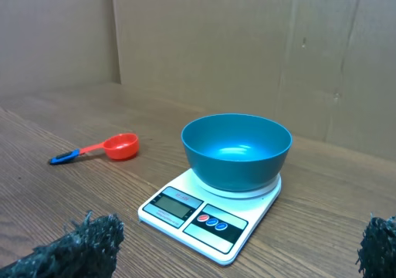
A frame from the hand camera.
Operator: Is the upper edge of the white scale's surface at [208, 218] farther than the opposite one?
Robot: yes
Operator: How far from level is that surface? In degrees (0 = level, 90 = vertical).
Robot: 7°
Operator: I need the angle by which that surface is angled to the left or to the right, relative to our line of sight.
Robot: left by 6°
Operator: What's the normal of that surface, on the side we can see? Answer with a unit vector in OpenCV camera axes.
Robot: (-0.08, -0.86, -0.51)
